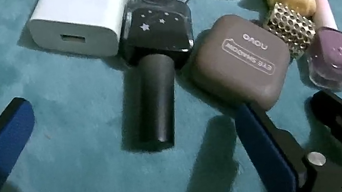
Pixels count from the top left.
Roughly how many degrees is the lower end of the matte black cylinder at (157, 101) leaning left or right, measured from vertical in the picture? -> 2 degrees right
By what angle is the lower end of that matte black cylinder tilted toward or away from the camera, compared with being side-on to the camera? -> 22 degrees toward the camera
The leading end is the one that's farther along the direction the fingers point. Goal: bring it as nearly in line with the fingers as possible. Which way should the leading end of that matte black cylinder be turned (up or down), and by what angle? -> Turn it 38 degrees down
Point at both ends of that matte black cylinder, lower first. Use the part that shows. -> (158, 149) and (155, 53)
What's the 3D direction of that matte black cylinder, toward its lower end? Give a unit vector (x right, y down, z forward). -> (0.07, 0.92, -0.38)
